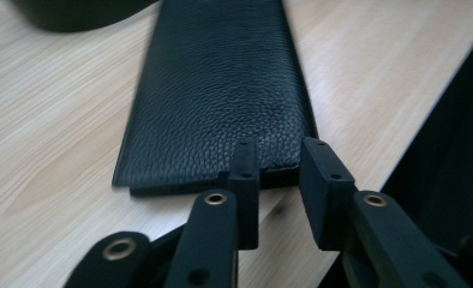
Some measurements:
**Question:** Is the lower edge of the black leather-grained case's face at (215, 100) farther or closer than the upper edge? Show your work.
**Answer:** Normal (right, down, forward): x=-0.14, y=-0.49, z=-0.86
Result: Closer

